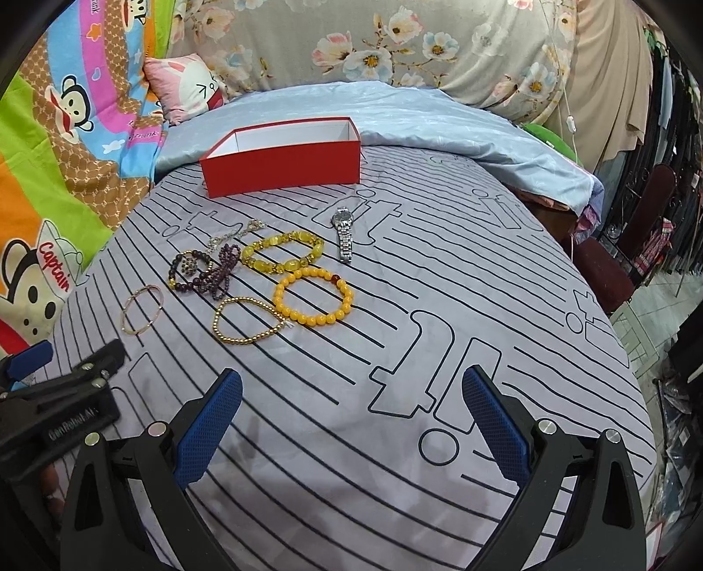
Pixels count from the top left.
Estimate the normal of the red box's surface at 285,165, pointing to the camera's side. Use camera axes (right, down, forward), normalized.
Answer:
x=0.09, y=0.74, z=-0.67
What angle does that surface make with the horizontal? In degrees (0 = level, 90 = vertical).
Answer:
89°
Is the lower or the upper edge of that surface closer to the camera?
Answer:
Upper
